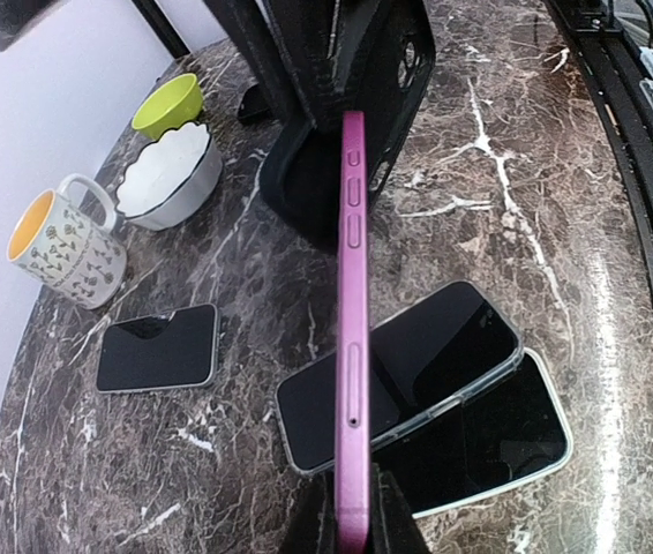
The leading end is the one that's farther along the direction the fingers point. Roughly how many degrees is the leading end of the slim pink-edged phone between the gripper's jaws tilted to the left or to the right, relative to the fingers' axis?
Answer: 2 degrees to the right
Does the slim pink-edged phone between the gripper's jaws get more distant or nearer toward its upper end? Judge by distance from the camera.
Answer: more distant
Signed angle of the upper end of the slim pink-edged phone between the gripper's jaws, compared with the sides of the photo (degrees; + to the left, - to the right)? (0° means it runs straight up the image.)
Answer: 0
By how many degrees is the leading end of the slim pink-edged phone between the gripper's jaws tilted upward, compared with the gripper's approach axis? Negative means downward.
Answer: 37
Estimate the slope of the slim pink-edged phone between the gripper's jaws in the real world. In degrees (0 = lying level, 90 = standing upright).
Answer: 0 degrees
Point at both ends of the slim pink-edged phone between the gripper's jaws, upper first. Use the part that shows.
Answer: (354, 112) and (350, 553)
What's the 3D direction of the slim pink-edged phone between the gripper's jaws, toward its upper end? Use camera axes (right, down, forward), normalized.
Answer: [0.04, -0.87, 0.49]
